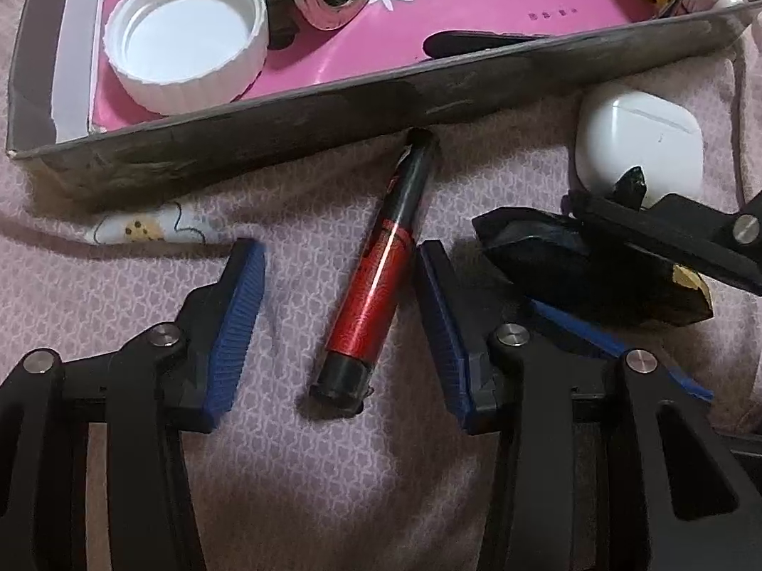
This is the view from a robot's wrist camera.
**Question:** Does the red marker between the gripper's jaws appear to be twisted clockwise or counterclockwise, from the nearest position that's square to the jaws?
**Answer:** CW

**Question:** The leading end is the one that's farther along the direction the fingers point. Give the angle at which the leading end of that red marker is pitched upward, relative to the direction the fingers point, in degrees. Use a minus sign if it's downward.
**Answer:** 44

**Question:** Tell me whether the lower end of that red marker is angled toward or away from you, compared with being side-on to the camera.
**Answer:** Toward

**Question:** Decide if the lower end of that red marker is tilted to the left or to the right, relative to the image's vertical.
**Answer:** Left

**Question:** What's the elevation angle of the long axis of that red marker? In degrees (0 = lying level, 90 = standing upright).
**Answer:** 4°

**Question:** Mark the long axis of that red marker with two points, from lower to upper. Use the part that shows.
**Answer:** (x=327, y=415) and (x=426, y=130)

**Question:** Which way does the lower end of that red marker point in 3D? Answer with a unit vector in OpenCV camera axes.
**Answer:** x=-0.31, y=0.93, z=-0.22

